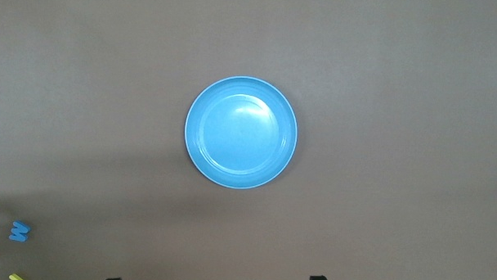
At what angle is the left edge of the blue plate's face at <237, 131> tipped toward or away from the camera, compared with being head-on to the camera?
away from the camera by 2 deg
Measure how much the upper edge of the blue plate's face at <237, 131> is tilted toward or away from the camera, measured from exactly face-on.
toward the camera by 3 deg
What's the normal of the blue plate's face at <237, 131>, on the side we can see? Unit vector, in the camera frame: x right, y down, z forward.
[0.00, 0.09, -1.00]
